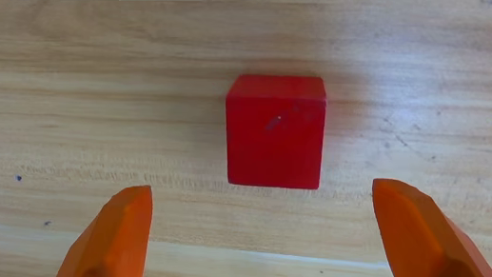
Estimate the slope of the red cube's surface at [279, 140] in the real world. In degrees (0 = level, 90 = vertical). 1 degree
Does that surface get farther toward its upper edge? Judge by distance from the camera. No
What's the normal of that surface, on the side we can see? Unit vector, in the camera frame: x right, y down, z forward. [-0.12, 0.37, -0.92]
